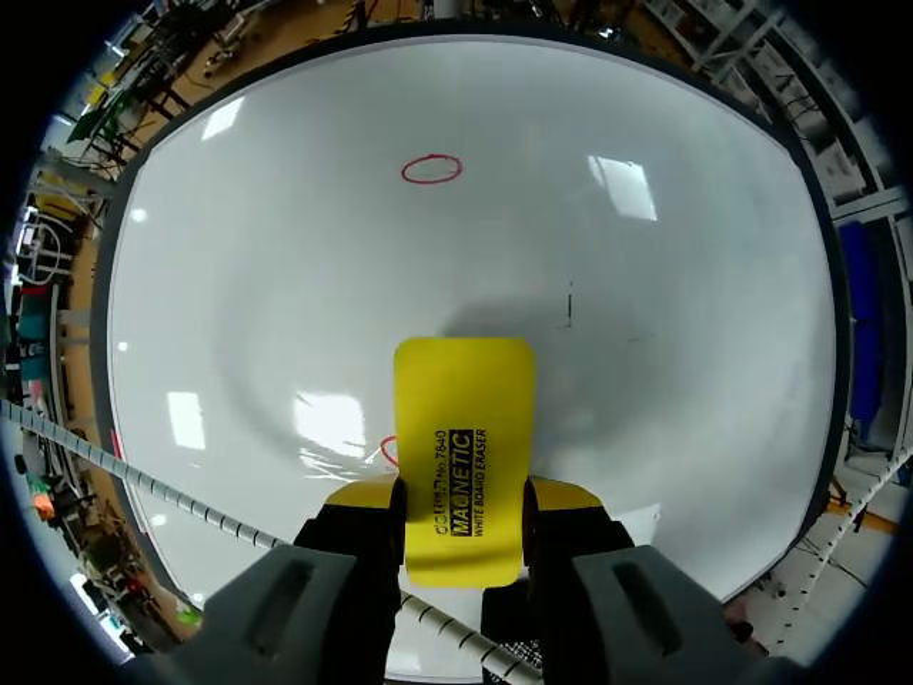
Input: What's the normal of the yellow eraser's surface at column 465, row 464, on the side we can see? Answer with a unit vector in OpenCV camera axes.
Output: (-0.05, -0.08, -1.00)
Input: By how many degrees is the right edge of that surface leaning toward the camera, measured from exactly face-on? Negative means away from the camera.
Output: 1
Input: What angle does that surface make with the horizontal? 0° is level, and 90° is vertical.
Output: 4°
